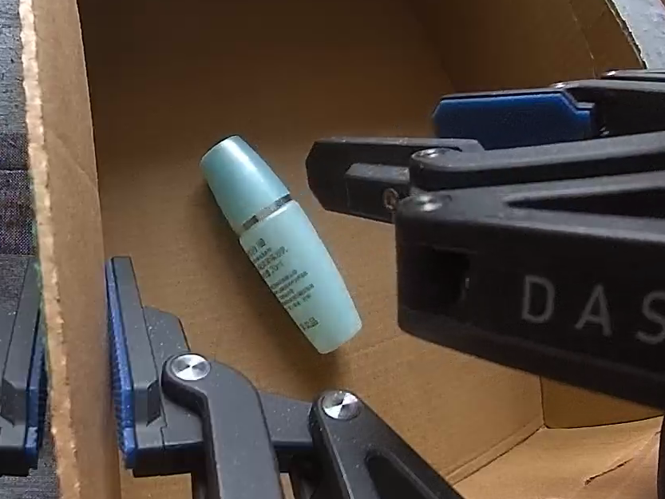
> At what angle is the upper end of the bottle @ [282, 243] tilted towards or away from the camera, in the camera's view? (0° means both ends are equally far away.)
Towards by 2°.
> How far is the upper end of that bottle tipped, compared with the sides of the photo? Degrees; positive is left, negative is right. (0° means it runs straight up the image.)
33
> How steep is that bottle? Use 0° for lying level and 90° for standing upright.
3°.
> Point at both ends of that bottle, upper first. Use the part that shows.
[216, 145] and [343, 343]
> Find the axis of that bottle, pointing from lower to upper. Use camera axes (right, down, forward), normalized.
x=-0.55, y=-0.83, z=-0.11
